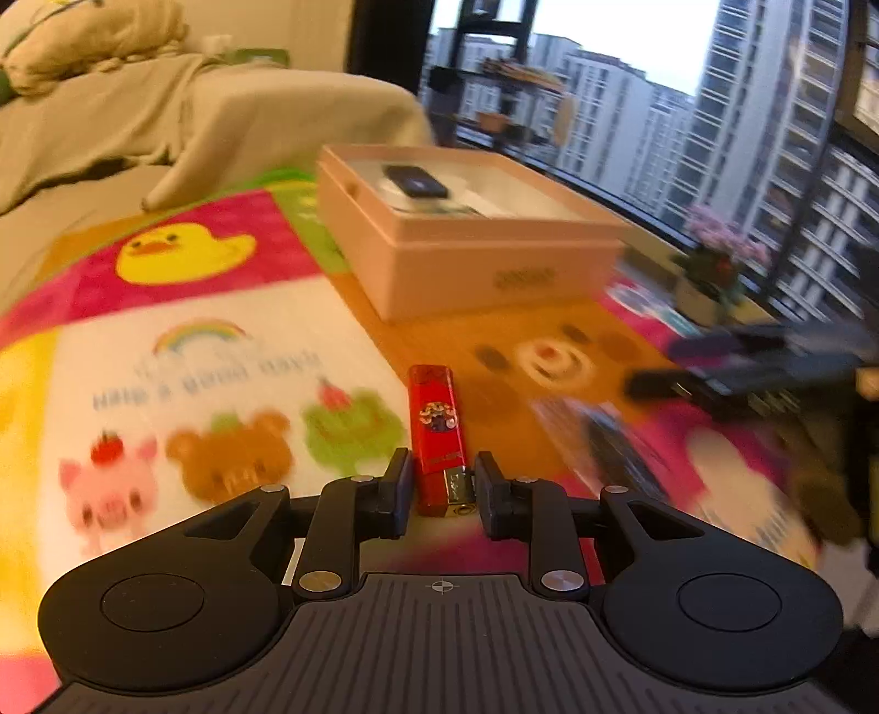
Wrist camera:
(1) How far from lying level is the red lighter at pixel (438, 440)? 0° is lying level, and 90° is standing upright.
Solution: 7 degrees.
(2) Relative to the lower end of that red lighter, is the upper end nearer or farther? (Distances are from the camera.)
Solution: Farther.
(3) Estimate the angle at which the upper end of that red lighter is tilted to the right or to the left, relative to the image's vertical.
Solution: Left by 7 degrees.
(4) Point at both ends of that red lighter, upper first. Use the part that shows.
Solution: (428, 363) and (448, 517)
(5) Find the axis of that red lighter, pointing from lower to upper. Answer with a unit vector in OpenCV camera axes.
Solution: [-0.09, -0.53, 0.84]
